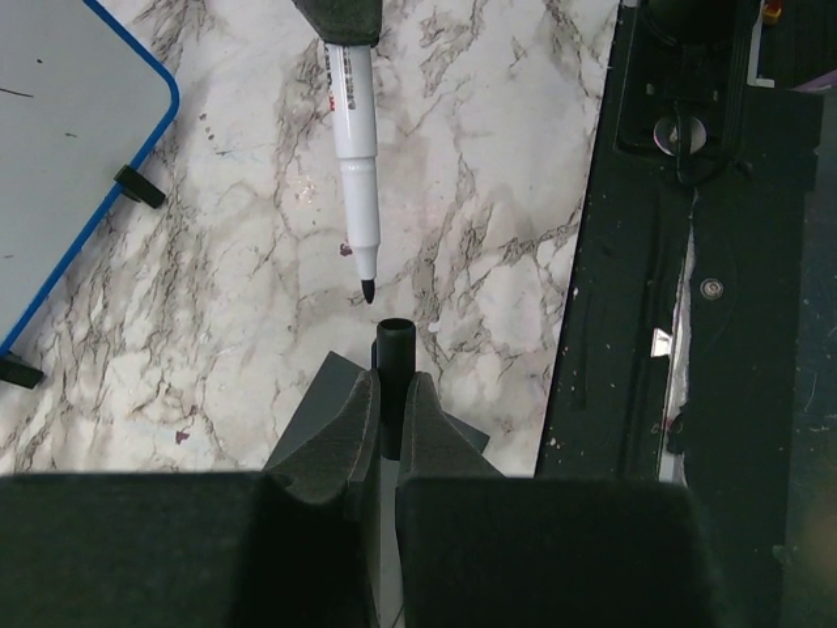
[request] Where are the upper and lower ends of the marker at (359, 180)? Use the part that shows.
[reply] (347, 43) and (369, 302)
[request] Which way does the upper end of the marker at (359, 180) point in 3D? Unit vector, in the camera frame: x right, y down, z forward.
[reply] x=-0.05, y=-0.93, z=-0.36
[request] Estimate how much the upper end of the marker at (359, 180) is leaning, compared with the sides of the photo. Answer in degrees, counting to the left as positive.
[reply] 5
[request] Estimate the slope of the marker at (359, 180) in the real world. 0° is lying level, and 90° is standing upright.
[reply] 36 deg
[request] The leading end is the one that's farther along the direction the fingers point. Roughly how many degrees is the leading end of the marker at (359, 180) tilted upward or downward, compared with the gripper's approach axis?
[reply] 62 deg upward
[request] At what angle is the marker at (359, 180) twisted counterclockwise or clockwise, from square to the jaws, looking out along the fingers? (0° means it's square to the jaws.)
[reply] 3 deg counterclockwise
